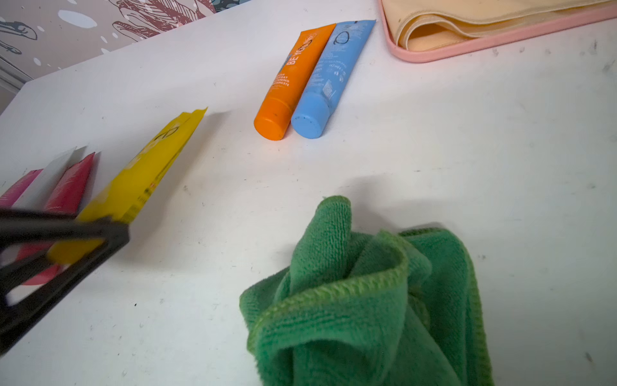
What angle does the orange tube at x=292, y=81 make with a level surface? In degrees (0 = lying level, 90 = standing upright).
9 degrees
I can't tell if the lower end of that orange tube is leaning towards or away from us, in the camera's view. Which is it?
Towards us
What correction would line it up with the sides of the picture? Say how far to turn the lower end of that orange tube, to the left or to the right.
Turn it 26 degrees to the right
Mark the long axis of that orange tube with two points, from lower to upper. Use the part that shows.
x=265, y=137 and x=324, y=14
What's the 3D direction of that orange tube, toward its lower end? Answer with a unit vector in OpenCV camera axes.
x=-0.34, y=0.87, z=-0.36
